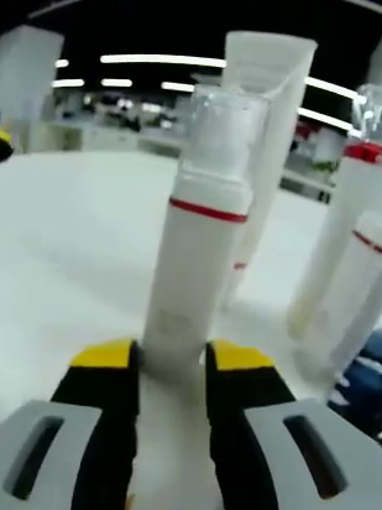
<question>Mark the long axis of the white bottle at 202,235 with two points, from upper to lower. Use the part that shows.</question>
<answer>231,90 and 166,379</answer>
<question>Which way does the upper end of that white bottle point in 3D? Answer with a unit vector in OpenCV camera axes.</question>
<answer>x=0.20, y=-0.90, z=-0.39</answer>
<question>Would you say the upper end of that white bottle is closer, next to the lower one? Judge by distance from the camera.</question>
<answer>Yep</answer>
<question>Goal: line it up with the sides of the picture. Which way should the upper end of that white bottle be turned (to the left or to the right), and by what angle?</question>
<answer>Turn it left by 13°</answer>
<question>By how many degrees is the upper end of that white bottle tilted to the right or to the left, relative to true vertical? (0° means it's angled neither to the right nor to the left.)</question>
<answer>Left by 1°</answer>
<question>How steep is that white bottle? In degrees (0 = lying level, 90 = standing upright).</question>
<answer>88°</answer>
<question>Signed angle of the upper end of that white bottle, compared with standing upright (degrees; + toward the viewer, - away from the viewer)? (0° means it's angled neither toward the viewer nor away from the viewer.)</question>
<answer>-2</answer>
